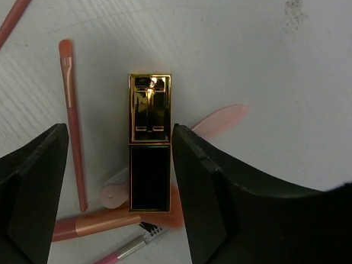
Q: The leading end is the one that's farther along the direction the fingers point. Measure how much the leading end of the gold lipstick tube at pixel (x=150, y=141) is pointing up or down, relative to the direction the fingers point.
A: 43° up
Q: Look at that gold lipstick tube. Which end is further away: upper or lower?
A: Lower
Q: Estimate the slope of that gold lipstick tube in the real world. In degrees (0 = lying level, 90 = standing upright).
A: 6°
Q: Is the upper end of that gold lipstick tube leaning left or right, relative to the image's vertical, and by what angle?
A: 2° right
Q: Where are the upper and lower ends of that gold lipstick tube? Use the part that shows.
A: (x=153, y=74) and (x=147, y=212)
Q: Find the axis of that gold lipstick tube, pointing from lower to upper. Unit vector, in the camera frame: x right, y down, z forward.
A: [0.05, -0.98, -0.17]
